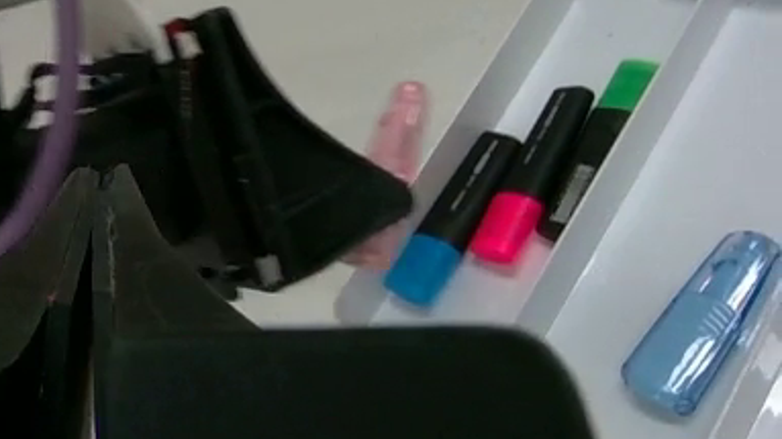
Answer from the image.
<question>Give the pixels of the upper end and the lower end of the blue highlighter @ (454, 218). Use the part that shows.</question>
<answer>(503, 133) and (404, 301)</answer>
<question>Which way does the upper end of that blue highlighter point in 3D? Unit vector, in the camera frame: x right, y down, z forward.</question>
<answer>[0.50, -0.80, 0.33]</answer>
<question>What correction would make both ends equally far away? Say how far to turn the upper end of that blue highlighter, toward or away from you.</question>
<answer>turn it 22° toward me</answer>
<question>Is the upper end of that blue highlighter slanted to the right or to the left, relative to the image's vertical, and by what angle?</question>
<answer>31° right</answer>
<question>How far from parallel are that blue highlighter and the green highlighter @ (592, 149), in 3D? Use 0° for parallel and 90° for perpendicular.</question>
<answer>2°</answer>
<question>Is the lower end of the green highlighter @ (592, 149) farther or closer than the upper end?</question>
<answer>closer</answer>
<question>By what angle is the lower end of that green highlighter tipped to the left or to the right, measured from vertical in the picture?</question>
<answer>27° left</answer>
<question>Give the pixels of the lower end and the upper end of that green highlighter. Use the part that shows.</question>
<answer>(546, 238) and (639, 57)</answer>
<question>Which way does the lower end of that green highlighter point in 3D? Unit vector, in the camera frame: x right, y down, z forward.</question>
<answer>[-0.48, 0.82, -0.30]</answer>
